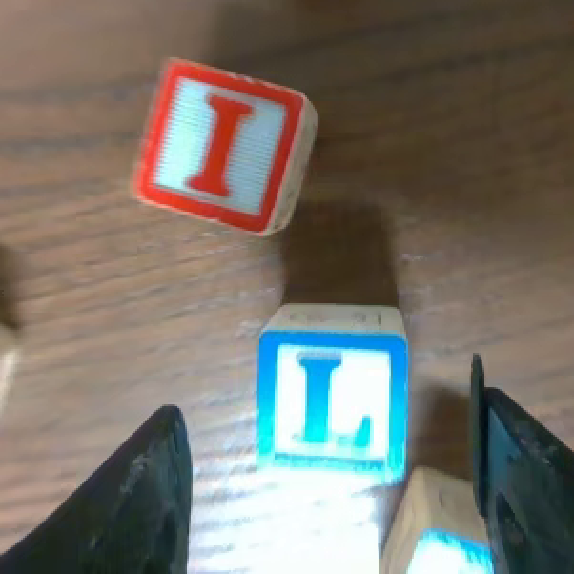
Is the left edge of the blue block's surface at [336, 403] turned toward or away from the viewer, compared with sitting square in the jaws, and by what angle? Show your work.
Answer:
Normal (right, down, forward): (-0.13, 0.12, -0.98)
Line between the fingertips: (1.00, 0.01, -0.05)
Result: 5 degrees away
